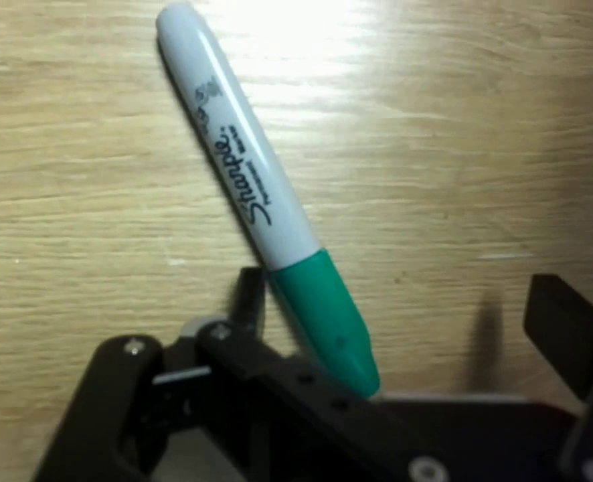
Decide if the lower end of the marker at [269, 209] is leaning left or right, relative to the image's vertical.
right

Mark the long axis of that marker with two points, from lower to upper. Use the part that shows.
[369, 395] and [162, 8]

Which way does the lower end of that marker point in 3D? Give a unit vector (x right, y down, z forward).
(0.47, 0.88, 0.06)

